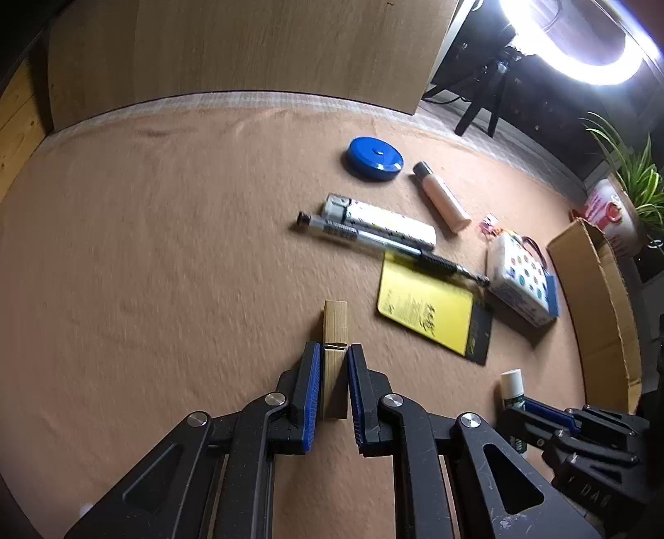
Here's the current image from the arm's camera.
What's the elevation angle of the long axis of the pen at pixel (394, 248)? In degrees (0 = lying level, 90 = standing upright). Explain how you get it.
Ends: right (489, 283); left (297, 218)
Axis, left to right (right, down, forward): x=0.96, y=0.28, z=0.08
Up: x=0.23, y=-0.46, z=-0.86
Result: 1 degree
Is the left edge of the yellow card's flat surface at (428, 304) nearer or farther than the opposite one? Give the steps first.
Normal (right, down, forward): x=0.24, y=-0.48, z=-0.85
Result: nearer
